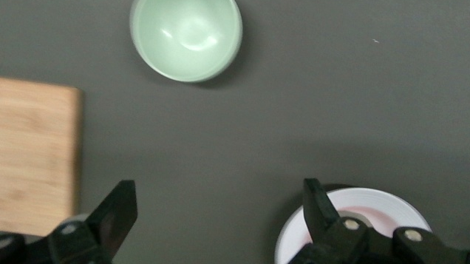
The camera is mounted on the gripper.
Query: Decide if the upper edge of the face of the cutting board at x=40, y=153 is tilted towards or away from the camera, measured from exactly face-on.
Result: towards
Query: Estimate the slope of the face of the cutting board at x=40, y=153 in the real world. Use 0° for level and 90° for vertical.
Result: 1 degree
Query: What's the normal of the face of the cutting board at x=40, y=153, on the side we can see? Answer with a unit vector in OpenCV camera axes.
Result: x=-0.06, y=0.27, z=-0.96
